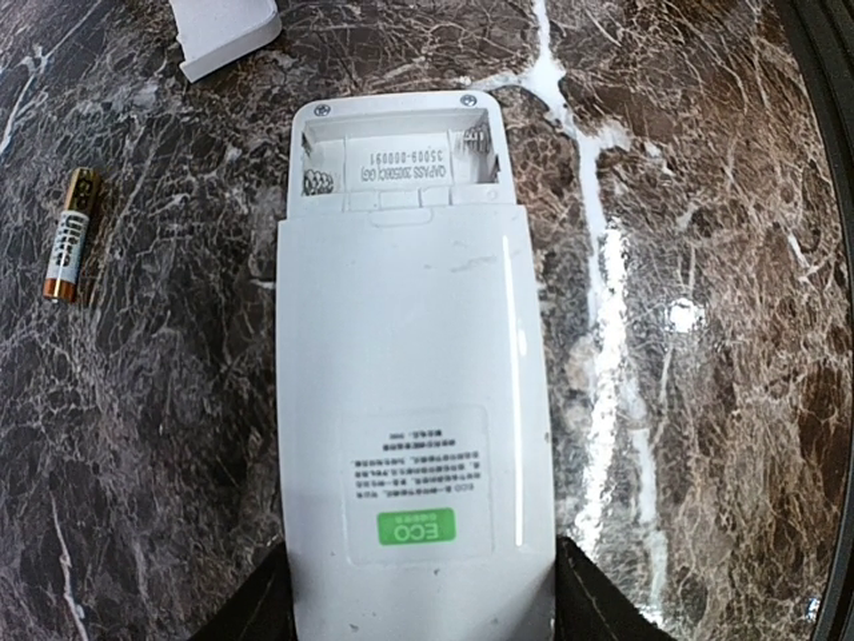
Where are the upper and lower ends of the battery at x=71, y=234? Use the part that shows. x=90, y=168 and x=57, y=302
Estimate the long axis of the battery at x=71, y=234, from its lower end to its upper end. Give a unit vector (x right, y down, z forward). [0.03, -0.98, 0.20]
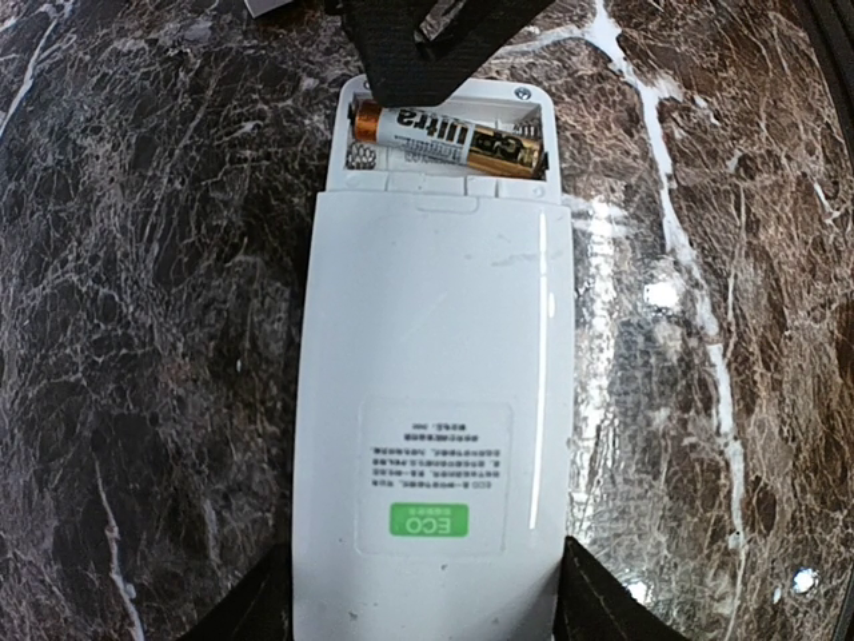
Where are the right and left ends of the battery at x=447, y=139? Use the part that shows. x=545, y=165 and x=348, y=119
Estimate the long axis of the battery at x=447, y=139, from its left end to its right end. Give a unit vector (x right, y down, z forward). [0.96, 0.27, -0.07]
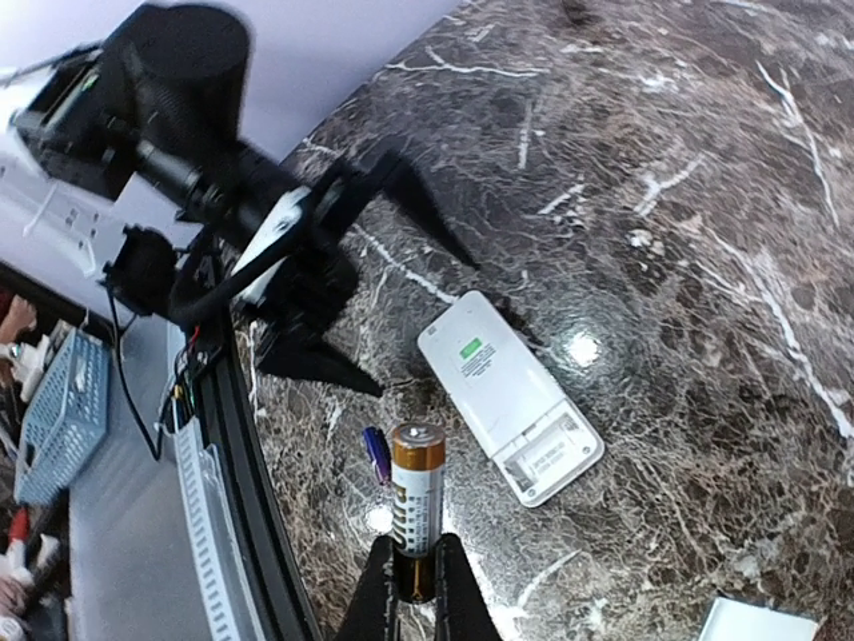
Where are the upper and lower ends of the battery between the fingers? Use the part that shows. x=419, y=423 and x=412, y=601
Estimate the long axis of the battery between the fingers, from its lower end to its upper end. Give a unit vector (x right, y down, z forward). [0.04, -0.99, -0.16]
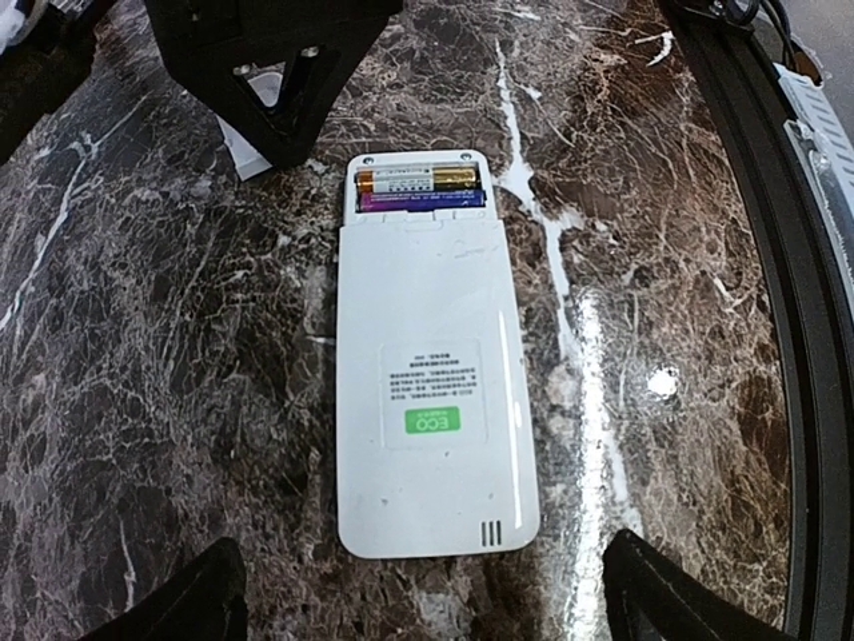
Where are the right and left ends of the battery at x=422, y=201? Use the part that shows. x=485, y=199 and x=360, y=205
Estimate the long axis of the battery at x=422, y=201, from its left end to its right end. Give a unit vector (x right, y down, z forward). [1.00, -0.05, 0.01]
